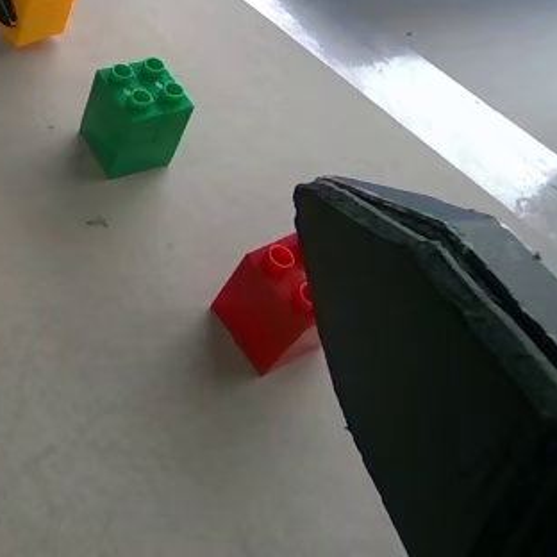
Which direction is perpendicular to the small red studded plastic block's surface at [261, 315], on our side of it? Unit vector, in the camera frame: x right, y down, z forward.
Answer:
x=-0.64, y=0.31, z=-0.70
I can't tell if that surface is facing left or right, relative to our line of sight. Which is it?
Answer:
Left
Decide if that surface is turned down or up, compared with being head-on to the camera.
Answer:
Down
